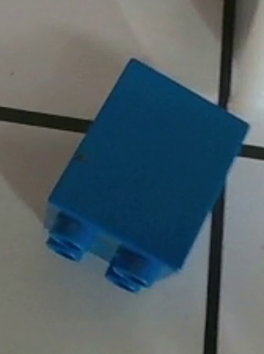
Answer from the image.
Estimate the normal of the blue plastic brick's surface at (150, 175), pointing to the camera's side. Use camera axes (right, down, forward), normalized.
x=0.16, y=-0.26, z=-0.95

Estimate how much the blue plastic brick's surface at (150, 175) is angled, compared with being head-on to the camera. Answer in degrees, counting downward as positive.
-15

